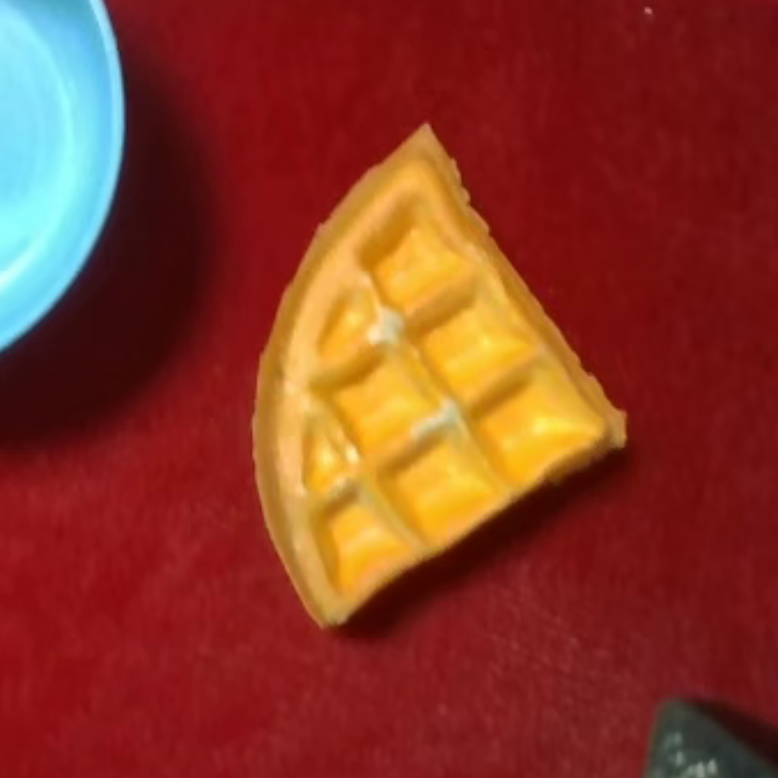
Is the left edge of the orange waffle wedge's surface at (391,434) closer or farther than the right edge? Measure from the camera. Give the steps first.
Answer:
Normal (right, down, forward): (0.23, 0.08, -0.97)
Result: Closer
